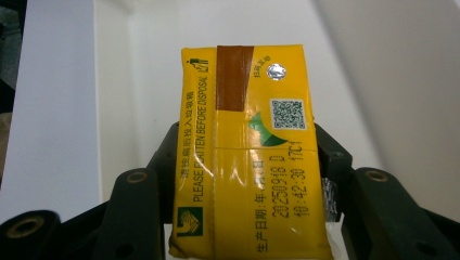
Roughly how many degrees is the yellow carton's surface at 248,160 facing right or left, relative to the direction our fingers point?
left by 4 degrees
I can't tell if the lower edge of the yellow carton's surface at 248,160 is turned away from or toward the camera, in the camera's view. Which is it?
toward the camera
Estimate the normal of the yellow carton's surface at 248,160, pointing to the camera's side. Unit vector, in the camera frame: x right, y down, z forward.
(-0.05, -0.32, -0.95)
